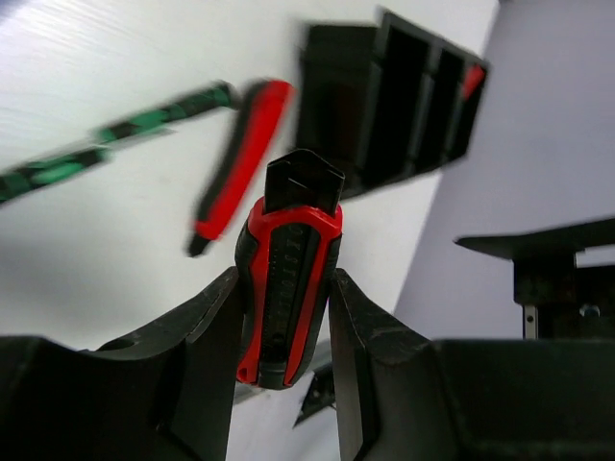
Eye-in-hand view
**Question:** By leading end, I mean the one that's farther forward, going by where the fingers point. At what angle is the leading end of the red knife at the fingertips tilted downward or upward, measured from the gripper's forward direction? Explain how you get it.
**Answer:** Ends: upper x=303, y=148; lower x=273, y=389
Axis, lower to upper (right, down, forward): [0.12, -0.86, -0.49]
Fingers: [0.00, -0.77, 0.64]
Result: up by 69°

